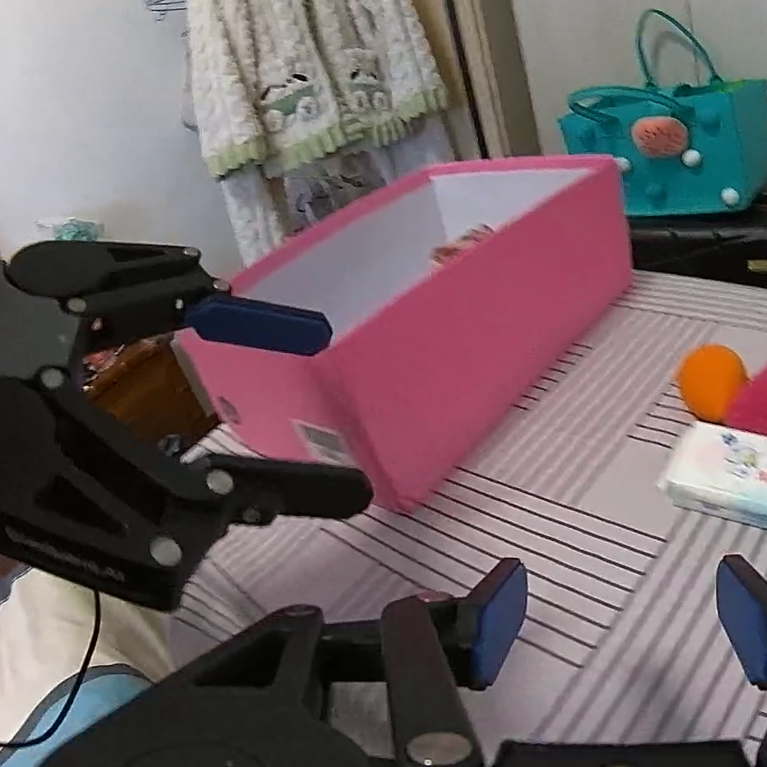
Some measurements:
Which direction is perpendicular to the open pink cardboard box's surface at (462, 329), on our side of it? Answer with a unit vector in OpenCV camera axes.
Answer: (0.65, 0.15, -0.74)
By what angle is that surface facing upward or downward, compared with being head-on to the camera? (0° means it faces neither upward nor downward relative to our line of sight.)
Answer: down by 9°
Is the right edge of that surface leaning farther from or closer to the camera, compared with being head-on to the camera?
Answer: farther
